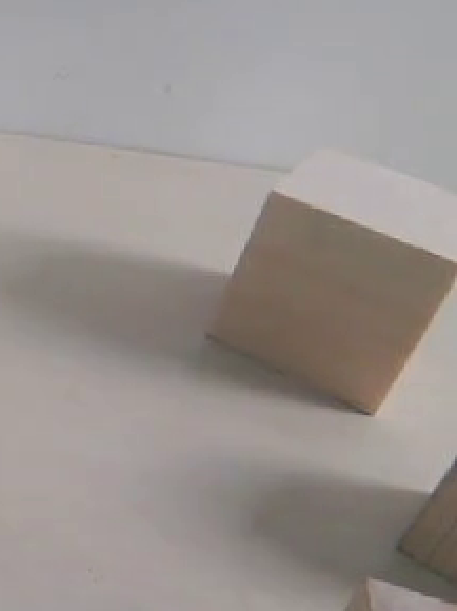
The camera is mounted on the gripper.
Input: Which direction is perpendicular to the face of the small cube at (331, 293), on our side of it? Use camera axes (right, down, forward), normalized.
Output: (-0.40, 0.41, -0.82)
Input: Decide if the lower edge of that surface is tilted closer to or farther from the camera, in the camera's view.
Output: farther
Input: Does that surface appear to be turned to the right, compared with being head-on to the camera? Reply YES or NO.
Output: NO
